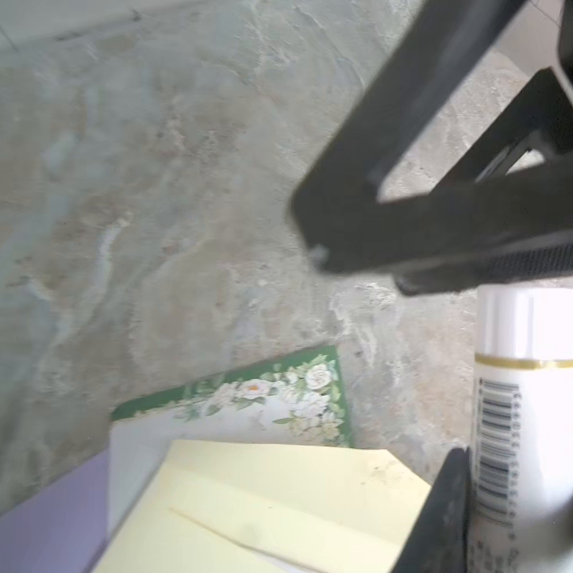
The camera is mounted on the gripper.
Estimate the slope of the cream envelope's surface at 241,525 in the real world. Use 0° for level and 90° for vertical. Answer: 4 degrees.
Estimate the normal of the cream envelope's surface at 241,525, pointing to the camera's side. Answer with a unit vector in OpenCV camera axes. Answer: x=-0.09, y=-0.36, z=-0.93
